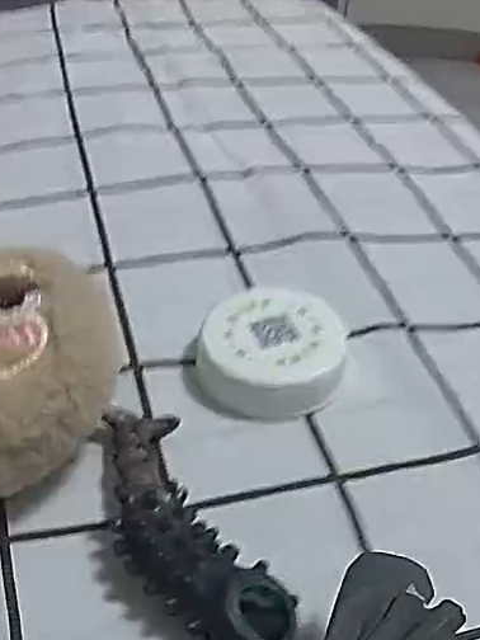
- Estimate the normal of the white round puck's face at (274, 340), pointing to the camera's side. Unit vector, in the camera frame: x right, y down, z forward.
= x=0.02, y=-0.74, z=-0.68
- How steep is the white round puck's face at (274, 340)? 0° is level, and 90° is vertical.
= 3°
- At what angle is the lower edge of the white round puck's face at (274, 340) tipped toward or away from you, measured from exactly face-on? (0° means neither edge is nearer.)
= toward by 46°
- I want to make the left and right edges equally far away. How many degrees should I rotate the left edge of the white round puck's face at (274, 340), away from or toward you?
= turn it away from me by 5°
